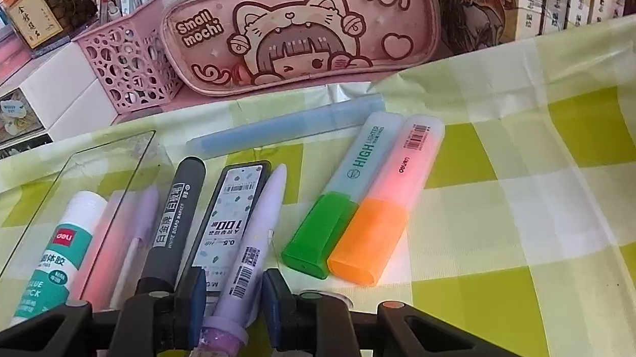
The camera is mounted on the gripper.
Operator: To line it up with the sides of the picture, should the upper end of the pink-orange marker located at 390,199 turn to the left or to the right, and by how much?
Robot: Turn it left by 26 deg.
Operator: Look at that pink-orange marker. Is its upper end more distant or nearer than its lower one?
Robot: More distant.
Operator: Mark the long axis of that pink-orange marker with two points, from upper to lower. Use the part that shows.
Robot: 429,113 and 346,282
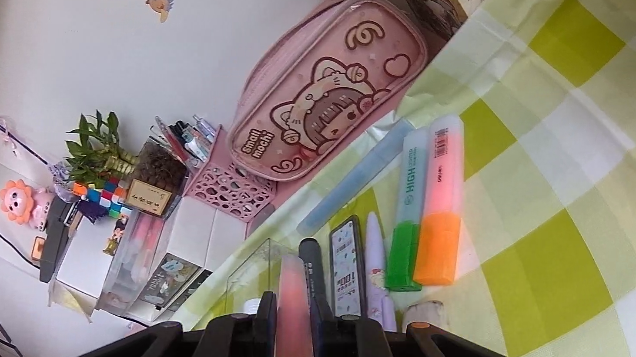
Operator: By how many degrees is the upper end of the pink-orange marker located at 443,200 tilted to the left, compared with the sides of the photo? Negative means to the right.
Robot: -5
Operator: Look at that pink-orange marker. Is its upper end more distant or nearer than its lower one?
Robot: More distant.
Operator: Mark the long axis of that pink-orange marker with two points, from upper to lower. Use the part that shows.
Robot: 447,114 and 433,286
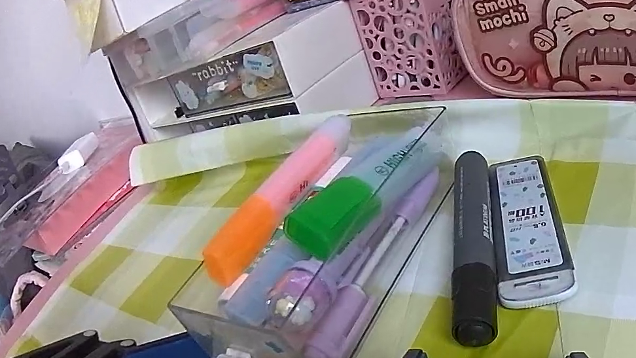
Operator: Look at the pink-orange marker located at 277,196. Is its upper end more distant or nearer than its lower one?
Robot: More distant.
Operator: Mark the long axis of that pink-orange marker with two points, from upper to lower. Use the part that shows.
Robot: 350,120 and 210,276
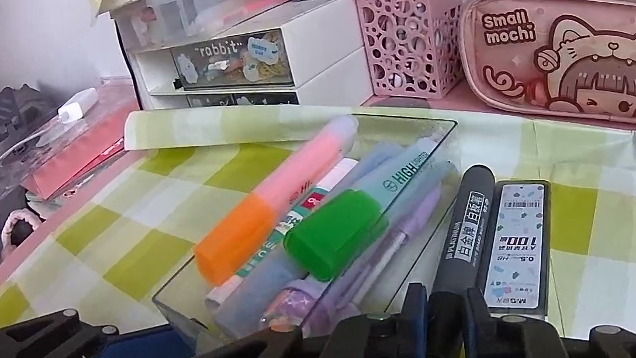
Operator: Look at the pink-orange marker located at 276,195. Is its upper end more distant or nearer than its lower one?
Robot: More distant.
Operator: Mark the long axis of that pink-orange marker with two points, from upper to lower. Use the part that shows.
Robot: 356,118 and 201,274
